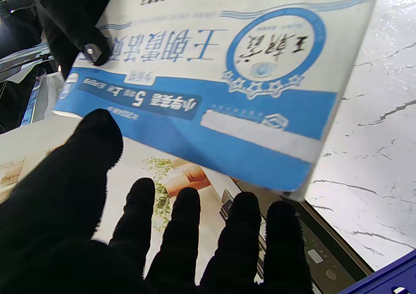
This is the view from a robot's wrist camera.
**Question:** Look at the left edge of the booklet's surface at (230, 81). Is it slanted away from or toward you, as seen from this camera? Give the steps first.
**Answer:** Normal (right, down, forward): x=-0.38, y=-0.27, z=-0.88
Result: Away.

